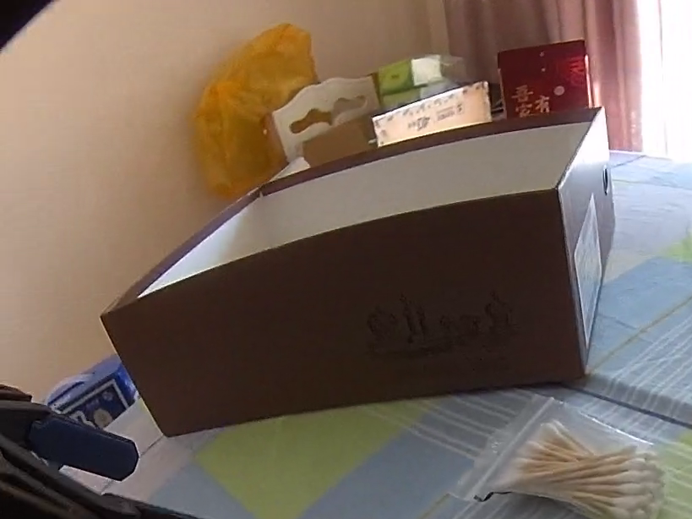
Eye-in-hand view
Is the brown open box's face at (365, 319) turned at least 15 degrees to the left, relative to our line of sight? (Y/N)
Y
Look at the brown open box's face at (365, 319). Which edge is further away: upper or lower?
Lower
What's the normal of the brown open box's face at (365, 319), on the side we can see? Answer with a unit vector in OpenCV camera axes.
(-0.39, 0.43, -0.82)
